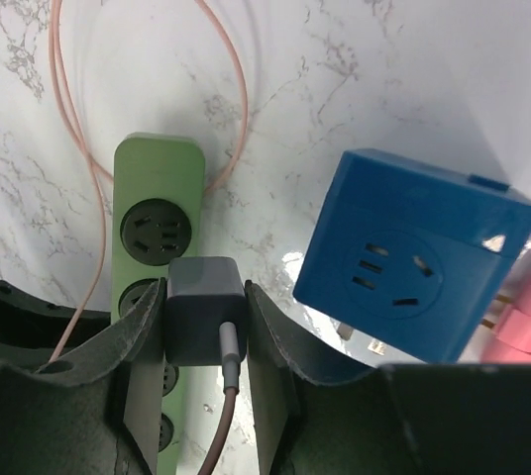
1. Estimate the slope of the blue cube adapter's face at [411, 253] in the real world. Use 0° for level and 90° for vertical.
0 deg
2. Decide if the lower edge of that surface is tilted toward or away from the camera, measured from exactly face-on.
away from the camera
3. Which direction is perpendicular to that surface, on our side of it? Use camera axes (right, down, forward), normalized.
[-0.40, 0.20, -0.90]
